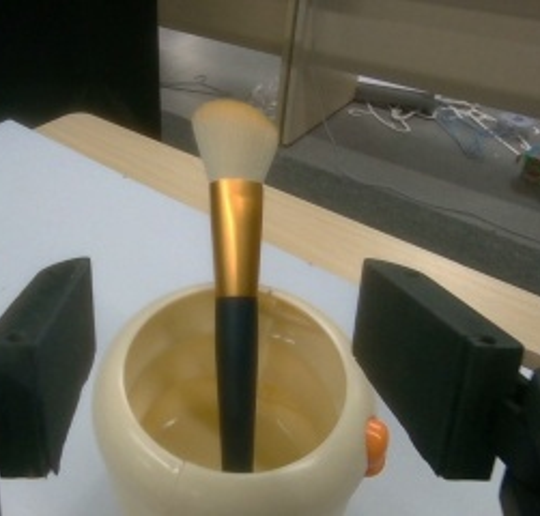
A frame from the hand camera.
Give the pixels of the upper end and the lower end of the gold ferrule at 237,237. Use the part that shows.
238,179 and 236,295
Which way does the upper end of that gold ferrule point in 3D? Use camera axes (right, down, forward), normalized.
x=0.01, y=-0.99, z=0.10
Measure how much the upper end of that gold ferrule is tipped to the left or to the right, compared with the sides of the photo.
right by 1°
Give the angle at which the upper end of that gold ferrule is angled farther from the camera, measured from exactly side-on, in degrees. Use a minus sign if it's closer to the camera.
8
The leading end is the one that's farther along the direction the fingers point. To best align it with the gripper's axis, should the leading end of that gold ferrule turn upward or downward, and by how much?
turn it down by 66°
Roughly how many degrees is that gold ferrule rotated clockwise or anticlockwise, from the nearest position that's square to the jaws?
clockwise by 2°
